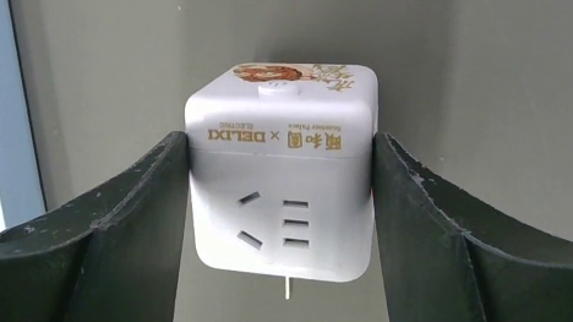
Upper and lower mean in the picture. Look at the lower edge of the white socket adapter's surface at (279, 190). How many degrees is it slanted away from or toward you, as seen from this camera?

Away by 27 degrees

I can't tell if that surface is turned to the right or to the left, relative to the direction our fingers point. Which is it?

Left

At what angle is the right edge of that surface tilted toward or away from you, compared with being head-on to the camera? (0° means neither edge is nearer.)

Toward by 14 degrees

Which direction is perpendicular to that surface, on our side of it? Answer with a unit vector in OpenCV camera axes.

[-0.21, 0.39, -0.90]

